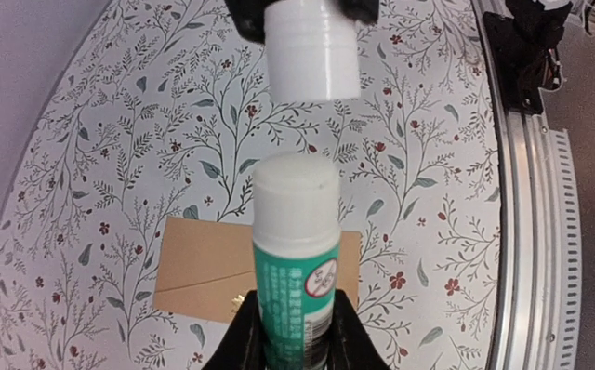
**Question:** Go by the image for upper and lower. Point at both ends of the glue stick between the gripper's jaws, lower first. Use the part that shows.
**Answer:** column 295, row 369 and column 297, row 154

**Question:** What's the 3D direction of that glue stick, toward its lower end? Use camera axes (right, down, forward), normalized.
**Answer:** (-0.01, 0.91, 0.41)

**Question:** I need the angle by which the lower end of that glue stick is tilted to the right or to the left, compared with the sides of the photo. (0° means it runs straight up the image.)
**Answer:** 0 deg.

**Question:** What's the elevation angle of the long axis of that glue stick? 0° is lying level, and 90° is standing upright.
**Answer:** 42 deg.

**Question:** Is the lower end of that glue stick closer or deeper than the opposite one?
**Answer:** Deeper.

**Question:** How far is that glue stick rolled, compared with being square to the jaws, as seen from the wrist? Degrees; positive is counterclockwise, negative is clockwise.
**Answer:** -1

